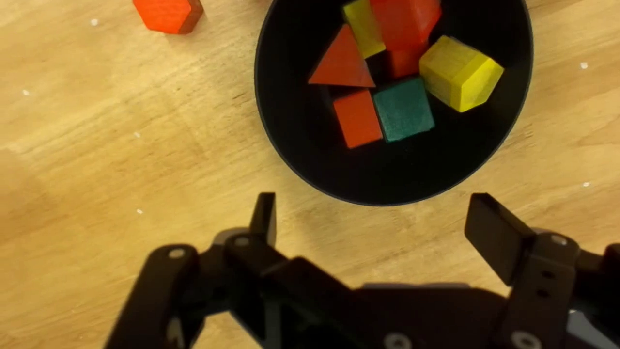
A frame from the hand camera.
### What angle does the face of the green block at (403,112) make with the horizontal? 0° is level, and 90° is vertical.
5 deg

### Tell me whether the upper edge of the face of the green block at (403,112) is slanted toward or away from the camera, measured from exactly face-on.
Toward

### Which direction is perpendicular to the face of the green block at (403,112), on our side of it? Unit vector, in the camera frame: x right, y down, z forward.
(-0.07, 0.34, -0.94)

